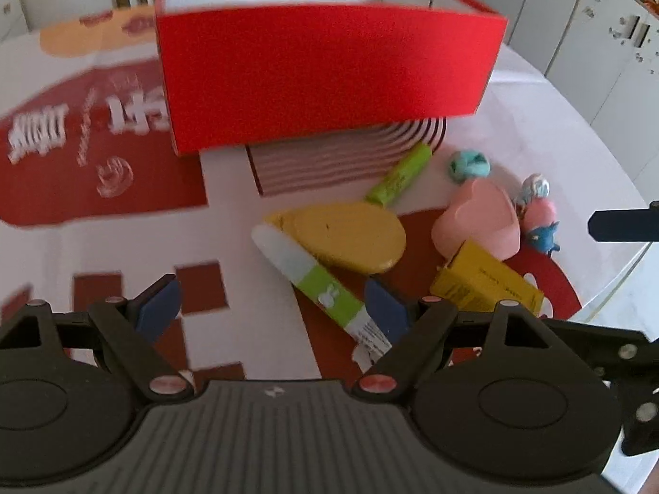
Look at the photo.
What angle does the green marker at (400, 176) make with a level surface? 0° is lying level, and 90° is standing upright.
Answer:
0 deg
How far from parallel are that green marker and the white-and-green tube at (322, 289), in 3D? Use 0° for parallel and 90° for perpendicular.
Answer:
86 deg
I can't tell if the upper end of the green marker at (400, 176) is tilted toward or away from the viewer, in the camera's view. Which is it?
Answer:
away from the viewer
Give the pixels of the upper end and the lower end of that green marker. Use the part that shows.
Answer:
(429, 146) and (370, 206)
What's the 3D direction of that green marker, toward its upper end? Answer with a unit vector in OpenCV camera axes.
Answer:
x=0.63, y=-0.60, z=0.49
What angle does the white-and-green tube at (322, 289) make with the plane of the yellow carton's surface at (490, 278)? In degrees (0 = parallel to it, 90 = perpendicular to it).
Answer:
0 deg
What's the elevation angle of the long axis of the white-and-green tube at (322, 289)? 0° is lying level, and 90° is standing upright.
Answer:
0 deg
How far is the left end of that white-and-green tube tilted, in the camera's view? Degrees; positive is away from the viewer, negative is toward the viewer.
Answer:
11
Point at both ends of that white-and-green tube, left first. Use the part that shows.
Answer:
(258, 225) and (387, 351)
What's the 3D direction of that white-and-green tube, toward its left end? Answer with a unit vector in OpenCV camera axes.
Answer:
x=-0.71, y=-0.66, z=0.25
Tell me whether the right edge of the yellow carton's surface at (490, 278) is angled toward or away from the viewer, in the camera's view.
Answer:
away from the viewer
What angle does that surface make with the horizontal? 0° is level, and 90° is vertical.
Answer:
0 deg
